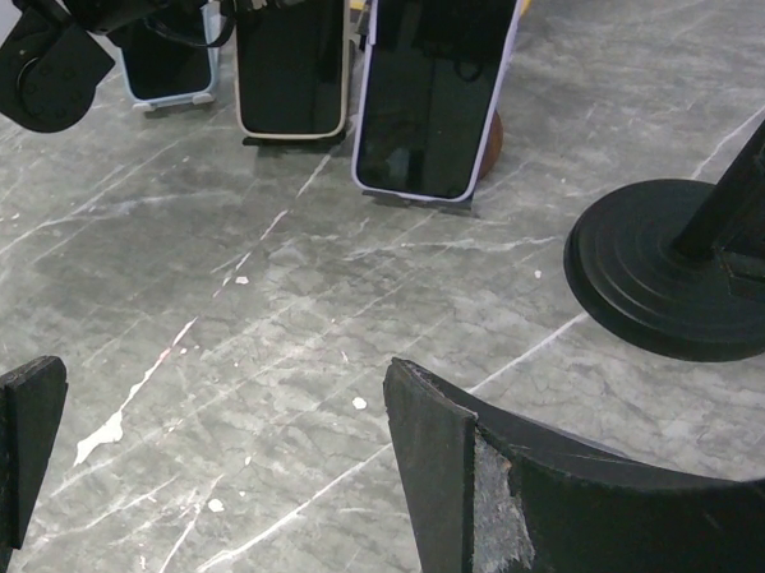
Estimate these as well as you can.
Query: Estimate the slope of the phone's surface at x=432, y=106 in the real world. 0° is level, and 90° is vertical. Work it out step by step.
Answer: Normal (right, down, forward): [-0.09, 0.53, -0.84]
Up: [0.00, -0.54, -0.84]
Result: 65°
